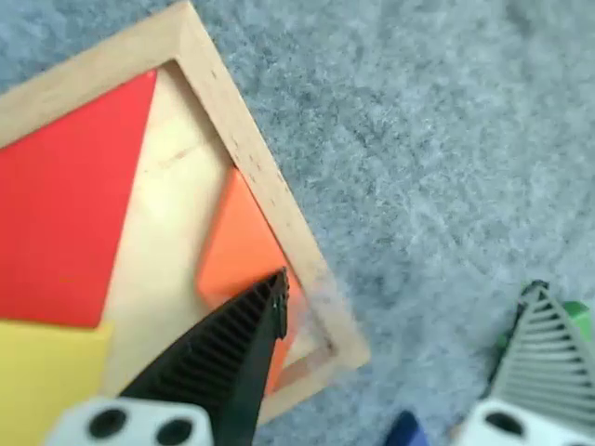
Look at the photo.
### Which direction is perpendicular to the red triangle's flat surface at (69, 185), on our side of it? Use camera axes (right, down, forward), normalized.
x=0.30, y=0.29, z=-0.91

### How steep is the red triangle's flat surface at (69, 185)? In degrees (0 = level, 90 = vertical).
3 degrees.

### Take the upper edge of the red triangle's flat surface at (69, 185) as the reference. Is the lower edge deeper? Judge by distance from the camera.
Yes.

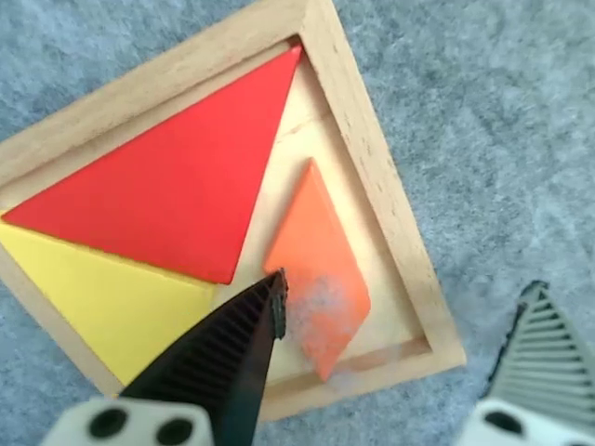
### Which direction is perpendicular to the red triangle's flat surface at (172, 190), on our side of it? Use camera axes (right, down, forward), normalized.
x=0.01, y=0.42, z=-0.91

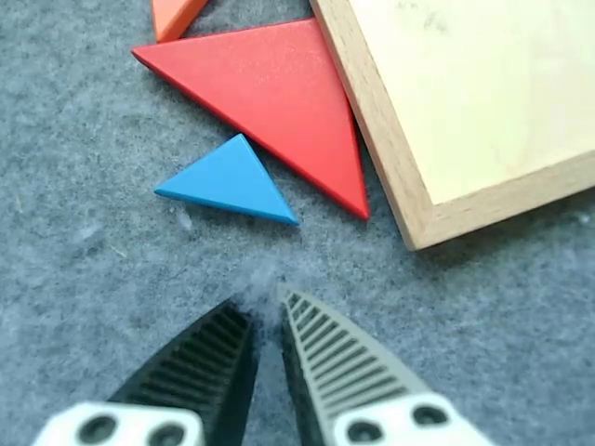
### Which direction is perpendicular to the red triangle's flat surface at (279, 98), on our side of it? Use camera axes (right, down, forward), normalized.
x=-0.07, y=-0.12, z=-0.99

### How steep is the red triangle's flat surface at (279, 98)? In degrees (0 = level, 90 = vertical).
2 degrees.

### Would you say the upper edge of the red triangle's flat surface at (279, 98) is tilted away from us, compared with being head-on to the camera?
Yes.

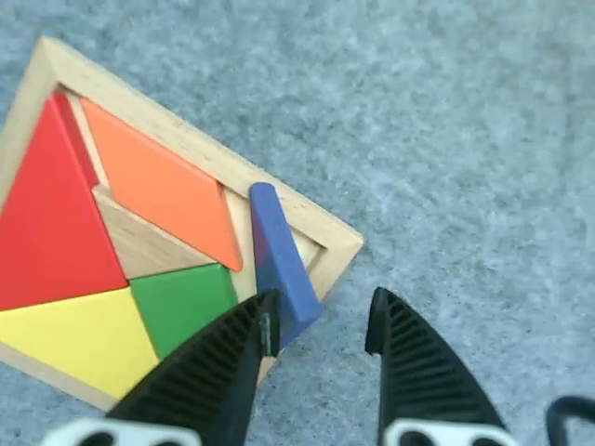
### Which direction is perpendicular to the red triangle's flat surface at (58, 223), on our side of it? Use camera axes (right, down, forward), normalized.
x=-0.06, y=0.32, z=-0.95

